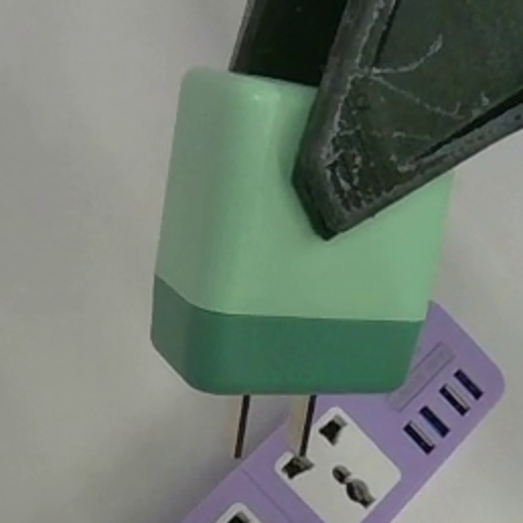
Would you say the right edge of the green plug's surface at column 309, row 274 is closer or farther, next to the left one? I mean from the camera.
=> Farther
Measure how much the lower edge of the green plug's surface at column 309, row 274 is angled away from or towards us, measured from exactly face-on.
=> Away from us by 15 degrees
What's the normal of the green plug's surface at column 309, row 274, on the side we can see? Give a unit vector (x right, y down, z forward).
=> [0.34, 0.22, -0.91]
